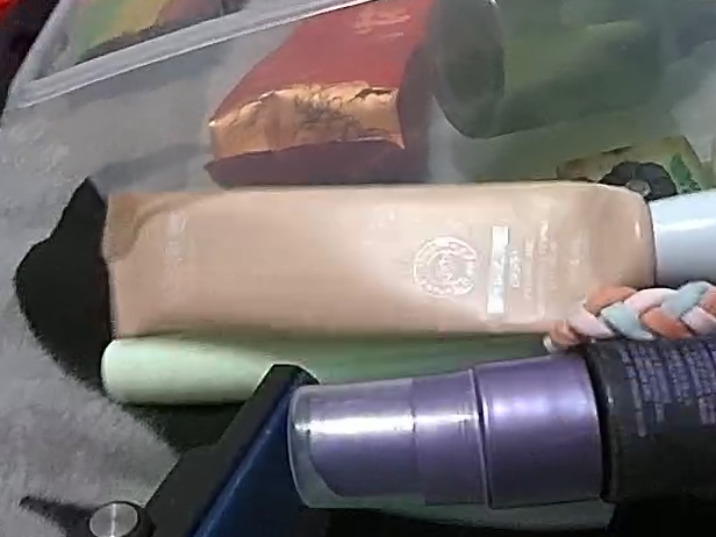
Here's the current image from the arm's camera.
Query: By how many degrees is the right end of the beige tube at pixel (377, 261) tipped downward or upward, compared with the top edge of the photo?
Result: 2° upward.
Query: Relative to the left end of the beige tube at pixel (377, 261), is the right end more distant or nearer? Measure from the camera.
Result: Nearer.
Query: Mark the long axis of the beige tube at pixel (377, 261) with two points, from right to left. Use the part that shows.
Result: (653, 246) and (104, 269)
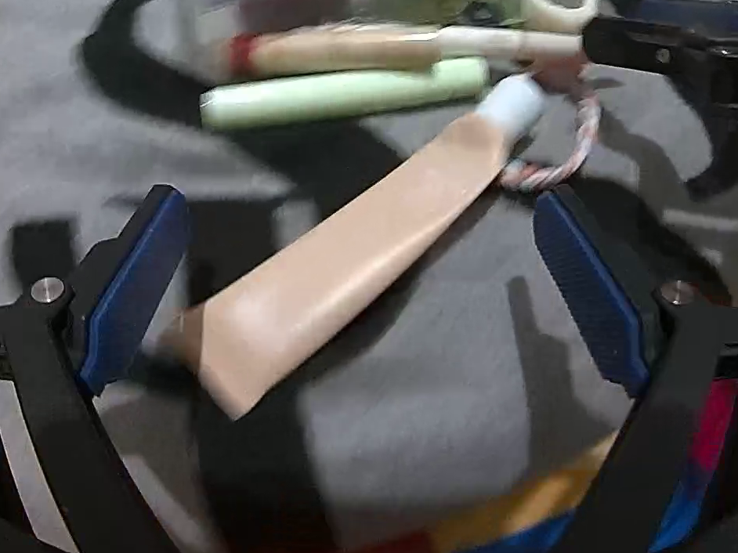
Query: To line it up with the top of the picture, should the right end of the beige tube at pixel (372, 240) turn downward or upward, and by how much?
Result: Turn it 40° downward.
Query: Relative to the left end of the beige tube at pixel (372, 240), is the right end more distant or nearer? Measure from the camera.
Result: More distant.
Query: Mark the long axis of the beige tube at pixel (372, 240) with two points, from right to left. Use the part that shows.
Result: (538, 86) and (193, 374)
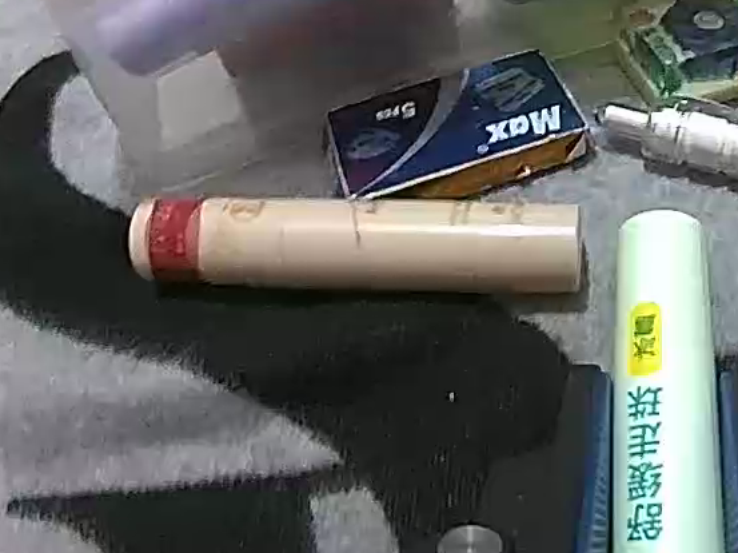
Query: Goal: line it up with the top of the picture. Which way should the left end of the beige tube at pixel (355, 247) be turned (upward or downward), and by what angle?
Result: Turn it 2° downward.
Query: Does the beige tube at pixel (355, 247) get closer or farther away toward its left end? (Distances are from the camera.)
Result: Farther away.
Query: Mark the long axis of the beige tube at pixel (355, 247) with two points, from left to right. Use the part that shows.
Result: (128, 236) and (585, 254)
